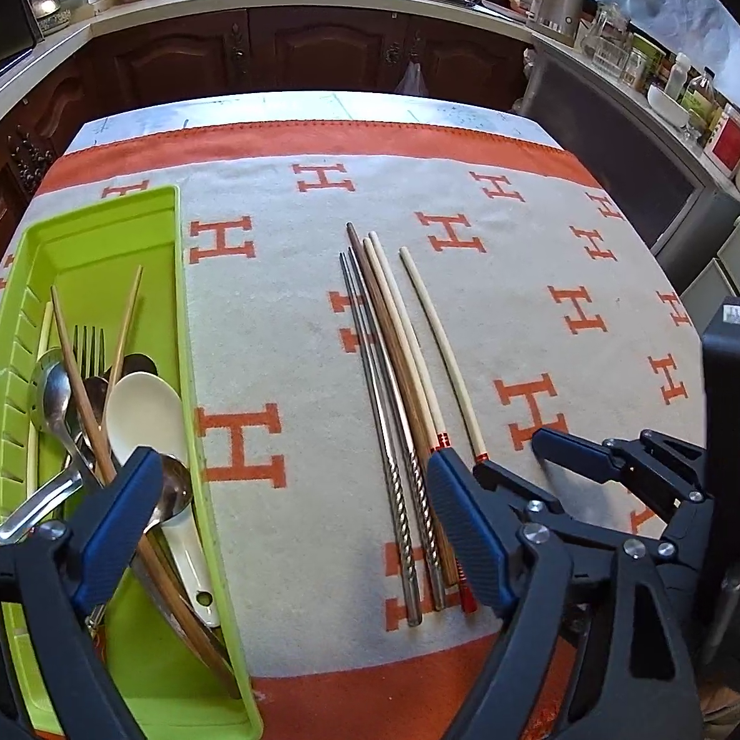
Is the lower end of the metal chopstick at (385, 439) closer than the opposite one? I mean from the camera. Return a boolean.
True
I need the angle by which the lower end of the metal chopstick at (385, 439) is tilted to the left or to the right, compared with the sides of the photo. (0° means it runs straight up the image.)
Right by 11°.
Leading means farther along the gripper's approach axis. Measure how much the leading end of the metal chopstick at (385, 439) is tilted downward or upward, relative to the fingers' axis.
Up by 44°.
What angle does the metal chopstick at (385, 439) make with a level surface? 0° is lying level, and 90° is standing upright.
0°.
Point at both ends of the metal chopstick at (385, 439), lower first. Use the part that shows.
(415, 625) and (341, 253)
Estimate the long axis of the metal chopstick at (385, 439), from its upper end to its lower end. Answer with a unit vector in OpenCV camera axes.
(0.20, 0.88, -0.43)
